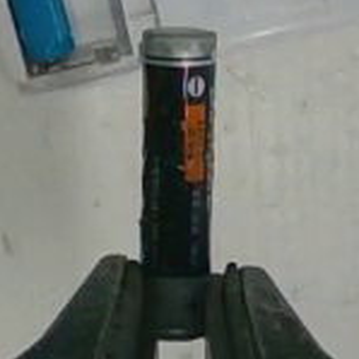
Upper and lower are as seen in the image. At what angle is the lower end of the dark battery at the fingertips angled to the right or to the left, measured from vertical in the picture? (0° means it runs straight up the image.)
to the left by 1 degree
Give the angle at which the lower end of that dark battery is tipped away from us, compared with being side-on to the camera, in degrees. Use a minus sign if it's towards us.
17
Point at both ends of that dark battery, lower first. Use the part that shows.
(174,282) and (180,27)
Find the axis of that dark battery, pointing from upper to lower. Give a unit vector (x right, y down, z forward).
(-0.02, 0.95, 0.31)
